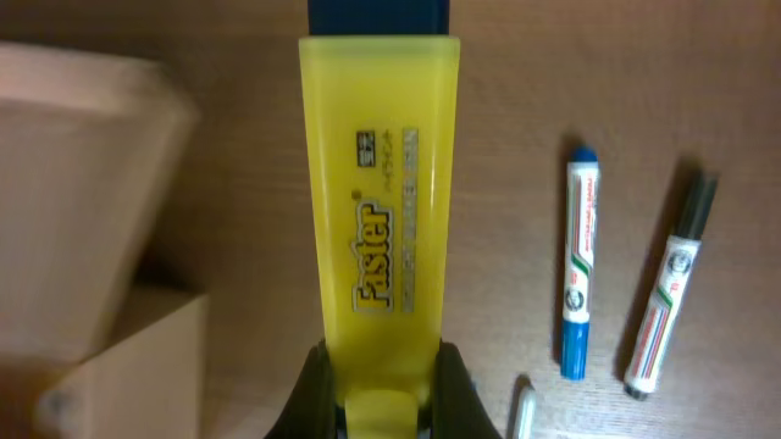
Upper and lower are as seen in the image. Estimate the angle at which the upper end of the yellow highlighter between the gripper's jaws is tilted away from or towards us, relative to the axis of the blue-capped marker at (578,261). towards us by 10 deg
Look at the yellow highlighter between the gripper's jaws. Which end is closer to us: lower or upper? the upper end
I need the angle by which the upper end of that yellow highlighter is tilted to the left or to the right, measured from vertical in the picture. 0 deg
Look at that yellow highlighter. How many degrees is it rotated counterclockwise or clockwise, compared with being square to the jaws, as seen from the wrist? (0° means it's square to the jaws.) 0 deg
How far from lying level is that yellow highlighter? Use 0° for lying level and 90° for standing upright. 11 deg
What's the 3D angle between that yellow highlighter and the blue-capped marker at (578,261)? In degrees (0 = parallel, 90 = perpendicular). 10 deg
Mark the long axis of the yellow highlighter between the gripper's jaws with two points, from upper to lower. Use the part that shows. (381,36) and (382,437)
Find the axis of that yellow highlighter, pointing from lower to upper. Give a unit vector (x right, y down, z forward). [0.01, -0.94, -0.34]
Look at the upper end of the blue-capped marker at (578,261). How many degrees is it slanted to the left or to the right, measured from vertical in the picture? to the right by 3 deg
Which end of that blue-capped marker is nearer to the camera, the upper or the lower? the upper end
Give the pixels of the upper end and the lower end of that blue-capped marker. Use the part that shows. (583,146) and (572,379)
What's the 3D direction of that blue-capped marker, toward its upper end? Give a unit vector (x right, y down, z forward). [-0.03, -0.99, -0.16]
